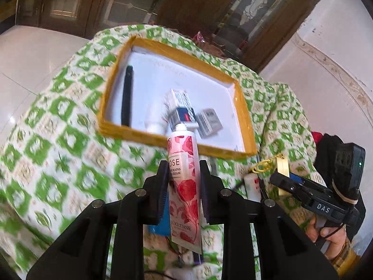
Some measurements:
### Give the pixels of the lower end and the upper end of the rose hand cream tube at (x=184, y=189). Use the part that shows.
(x=185, y=254) and (x=183, y=123)

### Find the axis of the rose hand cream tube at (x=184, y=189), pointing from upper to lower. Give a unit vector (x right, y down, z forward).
[0.03, 0.96, -0.26]

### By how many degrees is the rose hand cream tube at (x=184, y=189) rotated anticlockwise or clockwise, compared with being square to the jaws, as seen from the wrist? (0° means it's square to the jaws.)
Anticlockwise by 1 degree.

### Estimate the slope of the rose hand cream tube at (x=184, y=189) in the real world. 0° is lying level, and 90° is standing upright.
14 degrees.

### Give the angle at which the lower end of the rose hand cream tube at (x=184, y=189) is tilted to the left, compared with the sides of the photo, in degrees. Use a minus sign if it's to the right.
-1

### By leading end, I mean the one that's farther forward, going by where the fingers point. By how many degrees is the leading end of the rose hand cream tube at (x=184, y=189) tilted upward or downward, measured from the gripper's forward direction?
Up by 54 degrees.

